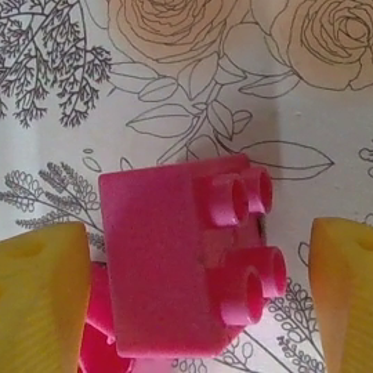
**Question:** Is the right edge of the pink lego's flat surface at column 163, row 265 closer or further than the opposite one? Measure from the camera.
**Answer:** Closer.

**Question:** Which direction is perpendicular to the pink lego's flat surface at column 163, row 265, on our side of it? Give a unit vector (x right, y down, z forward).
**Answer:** [-0.36, -0.04, -0.93]

